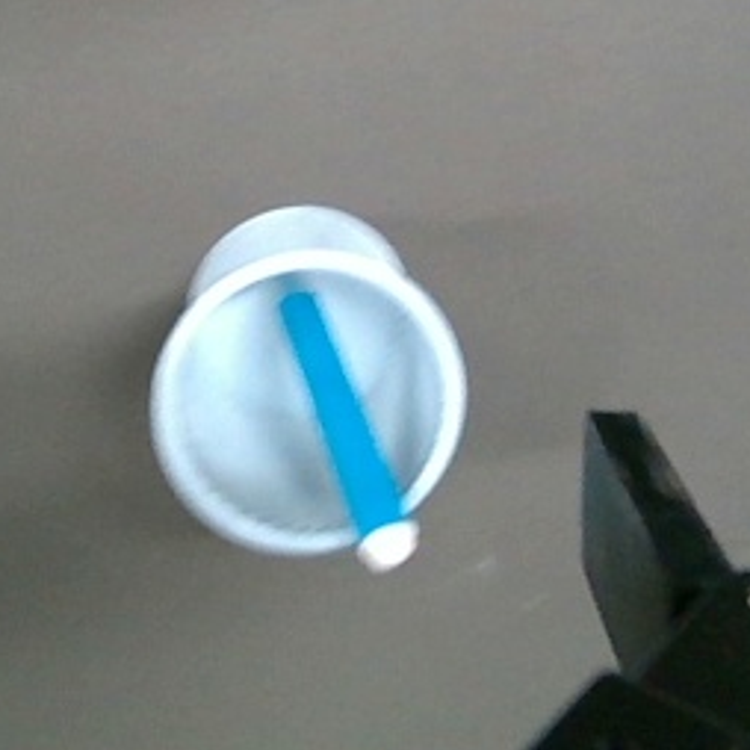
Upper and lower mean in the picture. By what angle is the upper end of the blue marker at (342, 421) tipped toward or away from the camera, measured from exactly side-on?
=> 34° away
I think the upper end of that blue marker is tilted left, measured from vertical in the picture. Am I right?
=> yes
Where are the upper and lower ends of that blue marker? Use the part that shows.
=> (292, 287) and (396, 566)
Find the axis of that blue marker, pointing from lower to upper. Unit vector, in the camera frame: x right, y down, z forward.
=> x=-0.32, y=-0.76, z=0.57
